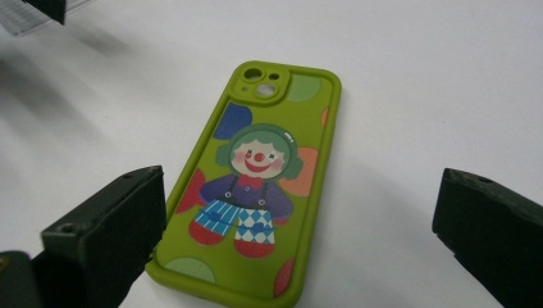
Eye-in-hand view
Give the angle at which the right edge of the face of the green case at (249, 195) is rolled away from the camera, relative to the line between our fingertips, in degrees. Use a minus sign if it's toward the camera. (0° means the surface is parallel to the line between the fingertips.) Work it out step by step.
Normal (right, down, forward): (-0.06, -0.55, -0.83)
Line between the fingertips: (1.00, 0.01, 0.01)
Result: -4
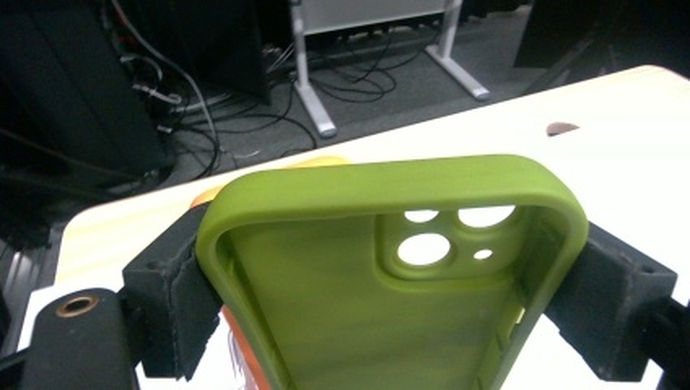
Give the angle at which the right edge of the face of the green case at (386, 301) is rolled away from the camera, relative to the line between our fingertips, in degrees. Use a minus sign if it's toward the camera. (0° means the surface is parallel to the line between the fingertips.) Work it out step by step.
Normal (right, down, forward): (0.03, 0.59, -0.81)
Line between the fingertips: (1.00, 0.00, 0.00)
Result: 2
